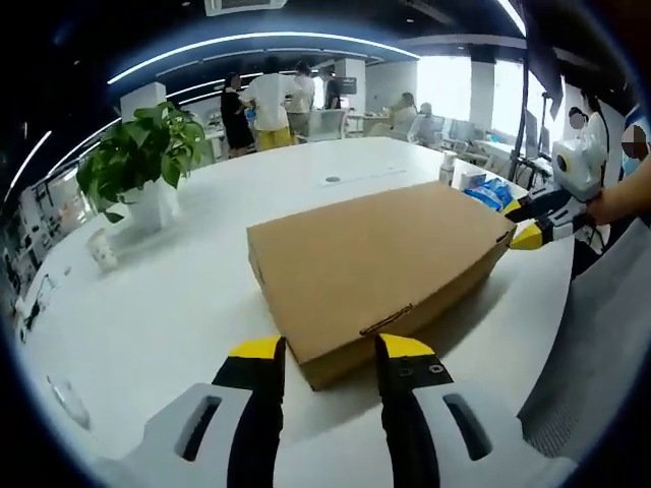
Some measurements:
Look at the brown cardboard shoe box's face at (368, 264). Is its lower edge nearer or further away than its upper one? Nearer
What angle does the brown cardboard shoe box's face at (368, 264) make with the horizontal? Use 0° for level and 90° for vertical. 2°
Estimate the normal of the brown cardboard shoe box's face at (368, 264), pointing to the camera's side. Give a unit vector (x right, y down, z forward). x=-0.03, y=-0.78, z=-0.62
